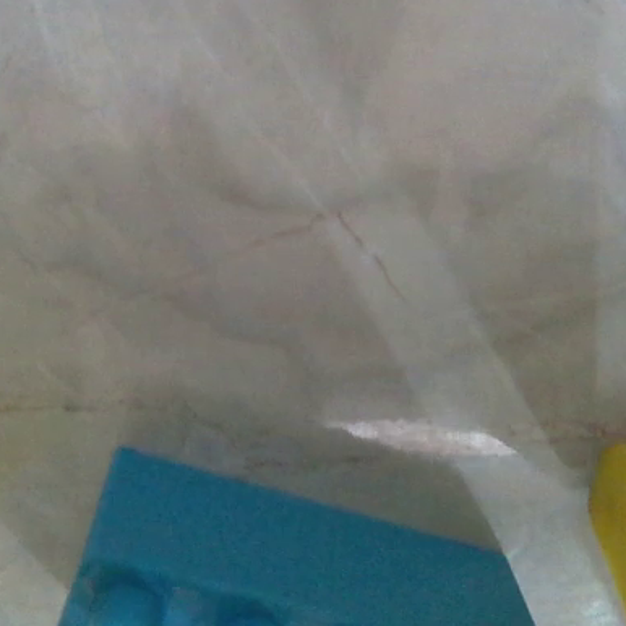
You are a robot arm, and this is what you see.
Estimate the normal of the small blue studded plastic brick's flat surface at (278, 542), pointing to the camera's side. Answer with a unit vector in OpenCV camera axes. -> (0.35, -0.81, -0.46)
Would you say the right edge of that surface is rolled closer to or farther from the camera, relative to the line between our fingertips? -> farther from the camera
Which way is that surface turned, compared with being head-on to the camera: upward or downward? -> upward
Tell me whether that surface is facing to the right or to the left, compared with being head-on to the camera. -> to the right
